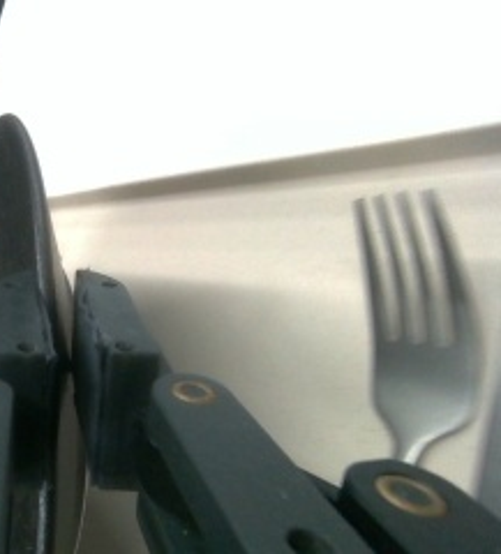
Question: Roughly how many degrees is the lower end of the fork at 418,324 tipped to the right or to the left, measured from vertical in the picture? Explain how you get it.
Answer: Ends: lower 432,465; upper 405,191
Result: 6 degrees to the right

